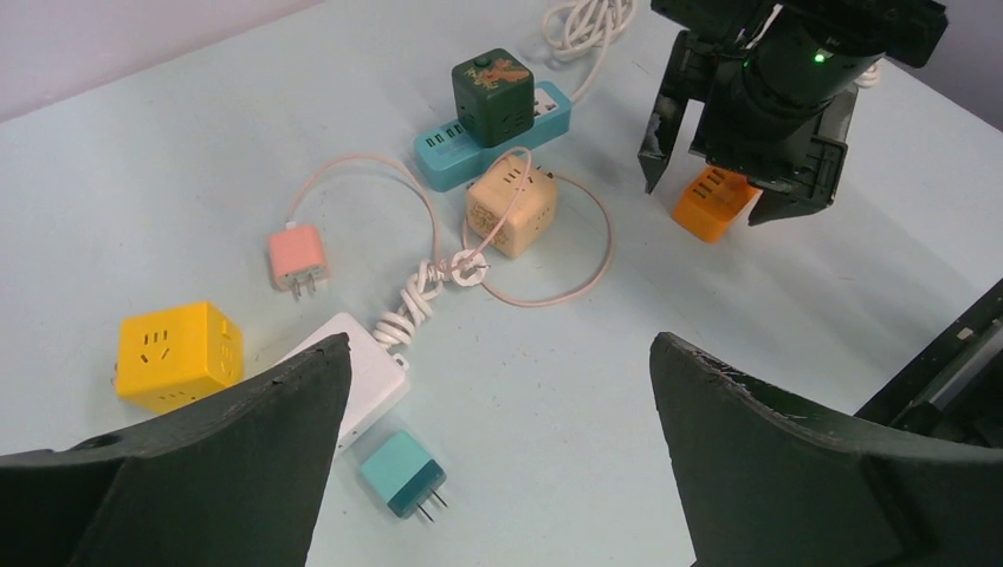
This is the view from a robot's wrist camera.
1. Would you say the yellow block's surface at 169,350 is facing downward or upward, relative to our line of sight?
Upward
